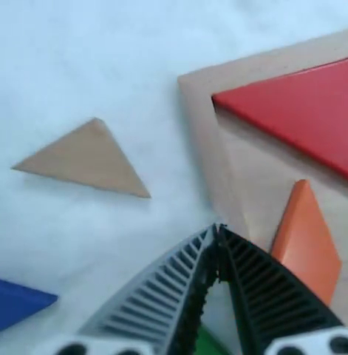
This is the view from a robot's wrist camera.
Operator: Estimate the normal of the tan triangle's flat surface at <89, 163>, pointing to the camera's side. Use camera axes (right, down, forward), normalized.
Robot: [-0.12, 0.04, -0.99]
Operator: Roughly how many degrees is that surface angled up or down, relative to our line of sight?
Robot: 0 degrees
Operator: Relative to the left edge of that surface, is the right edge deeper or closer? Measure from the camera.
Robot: closer
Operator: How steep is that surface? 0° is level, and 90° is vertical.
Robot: 1 degree
